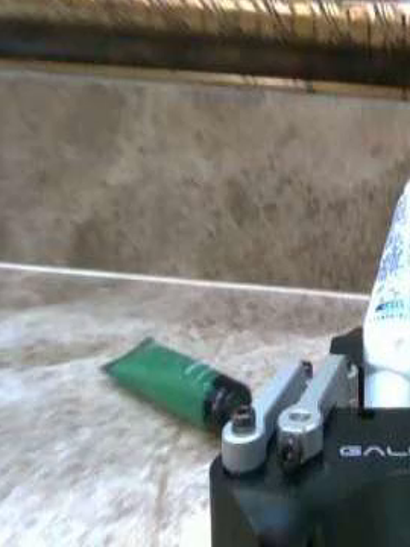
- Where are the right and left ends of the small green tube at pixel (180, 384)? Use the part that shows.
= (247, 414) and (108, 353)
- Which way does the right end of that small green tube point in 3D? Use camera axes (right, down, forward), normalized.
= [0.71, 0.17, -0.68]
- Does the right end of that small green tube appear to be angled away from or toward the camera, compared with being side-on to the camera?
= Toward the camera.
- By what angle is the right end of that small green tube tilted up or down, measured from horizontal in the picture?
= 24° down.
